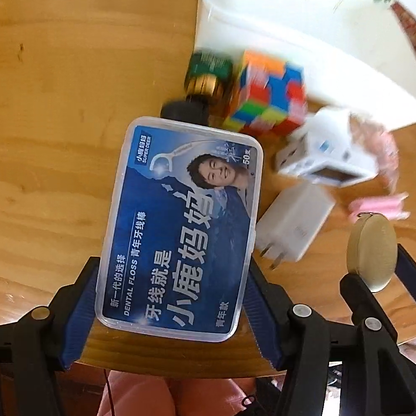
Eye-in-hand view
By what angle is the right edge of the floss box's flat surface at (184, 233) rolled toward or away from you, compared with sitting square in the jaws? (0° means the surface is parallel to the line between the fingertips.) 1° away from me.
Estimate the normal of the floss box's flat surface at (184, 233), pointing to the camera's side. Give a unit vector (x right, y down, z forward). [0.18, -0.06, -0.98]
